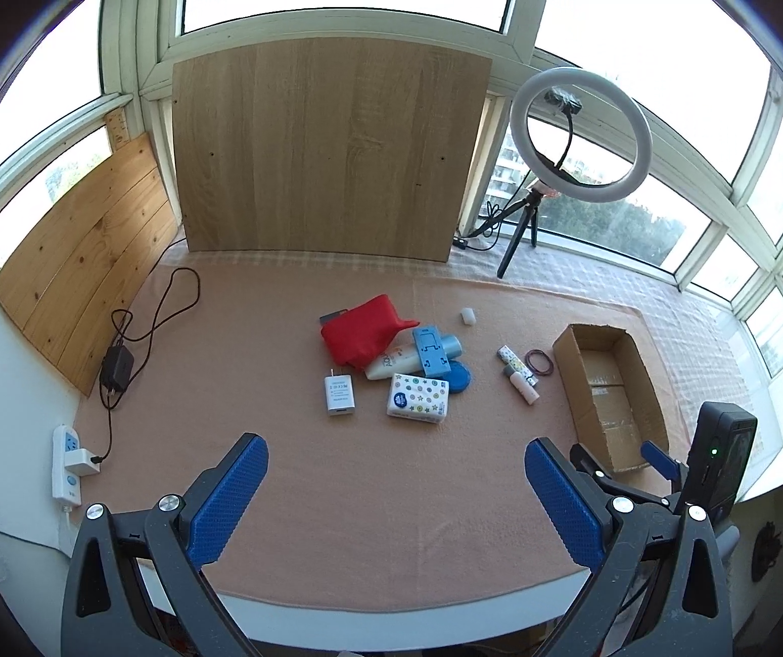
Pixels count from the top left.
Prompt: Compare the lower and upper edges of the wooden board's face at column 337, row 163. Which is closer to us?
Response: Upper

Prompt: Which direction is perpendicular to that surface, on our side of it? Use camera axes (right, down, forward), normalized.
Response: [-0.02, 0.67, -0.74]

